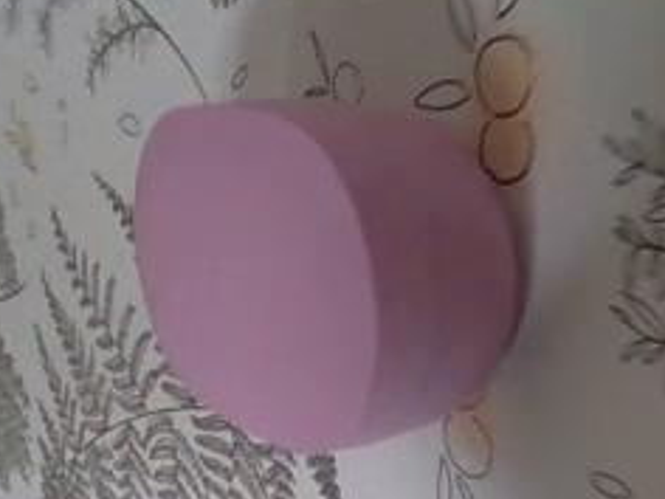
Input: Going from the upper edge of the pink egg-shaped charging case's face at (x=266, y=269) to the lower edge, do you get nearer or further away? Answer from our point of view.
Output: further away
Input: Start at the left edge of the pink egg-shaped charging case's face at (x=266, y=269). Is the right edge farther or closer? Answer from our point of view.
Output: closer
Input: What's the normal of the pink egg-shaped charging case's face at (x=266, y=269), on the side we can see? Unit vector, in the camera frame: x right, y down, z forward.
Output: (-0.82, 0.12, -0.56)
